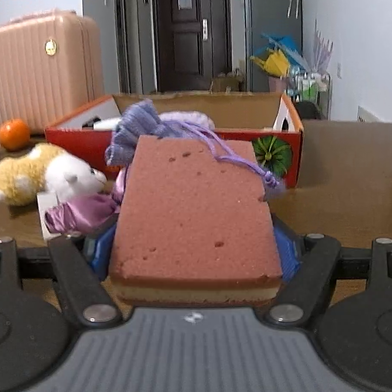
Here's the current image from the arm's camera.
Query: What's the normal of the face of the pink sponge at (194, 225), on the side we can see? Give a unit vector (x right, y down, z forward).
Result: [0.07, -0.72, -0.69]
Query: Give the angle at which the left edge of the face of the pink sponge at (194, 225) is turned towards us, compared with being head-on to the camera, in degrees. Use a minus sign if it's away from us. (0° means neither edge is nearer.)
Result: 5
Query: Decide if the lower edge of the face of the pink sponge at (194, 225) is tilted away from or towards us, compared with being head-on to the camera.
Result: Towards
